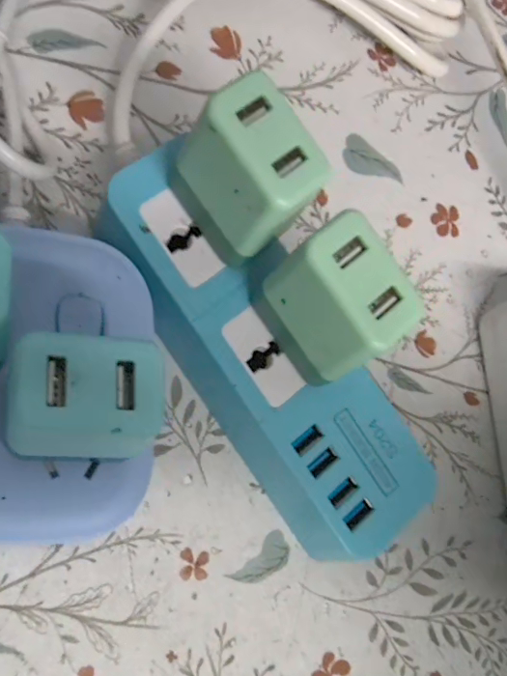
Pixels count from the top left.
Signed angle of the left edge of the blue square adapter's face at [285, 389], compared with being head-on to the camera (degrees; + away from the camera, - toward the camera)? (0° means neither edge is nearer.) -25
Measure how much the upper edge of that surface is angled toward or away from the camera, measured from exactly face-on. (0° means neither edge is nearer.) away by 13°
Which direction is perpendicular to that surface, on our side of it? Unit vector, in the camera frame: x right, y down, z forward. x=0.37, y=-0.28, z=-0.89
